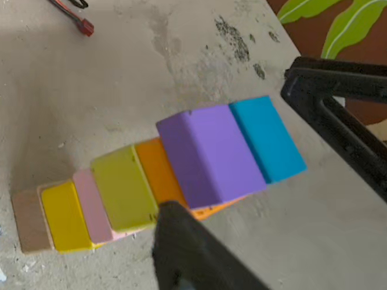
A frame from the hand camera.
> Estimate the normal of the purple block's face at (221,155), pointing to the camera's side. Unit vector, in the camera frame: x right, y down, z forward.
[0.77, -0.28, -0.57]
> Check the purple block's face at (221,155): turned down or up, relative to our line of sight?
Up
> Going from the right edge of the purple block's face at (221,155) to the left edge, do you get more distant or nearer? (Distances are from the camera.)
Nearer
